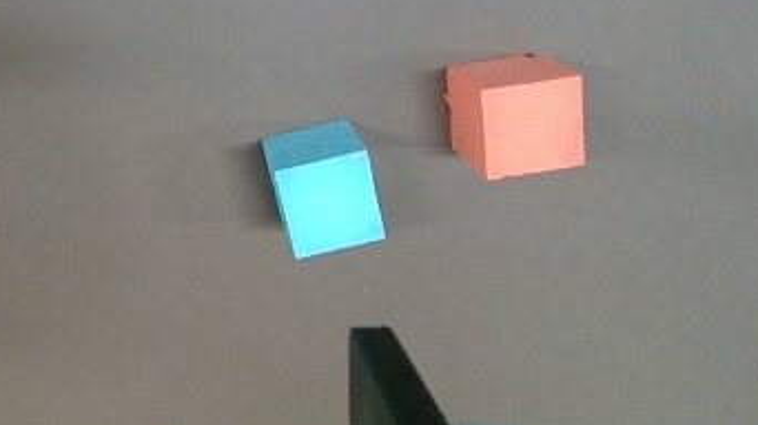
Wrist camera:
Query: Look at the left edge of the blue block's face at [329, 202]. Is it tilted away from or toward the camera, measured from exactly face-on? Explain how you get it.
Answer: Normal (right, down, forward): (0.24, 0.40, -0.89)
Result: Toward
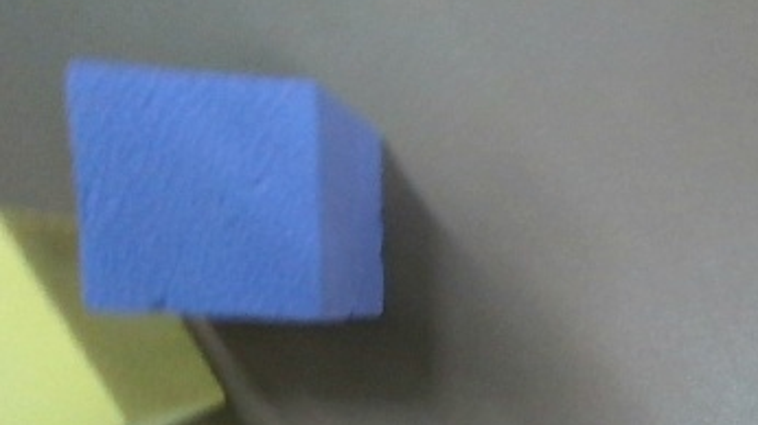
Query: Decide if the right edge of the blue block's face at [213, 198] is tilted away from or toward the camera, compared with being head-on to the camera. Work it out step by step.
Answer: Normal (right, down, forward): (-0.23, -0.08, -0.97)
Result: Toward
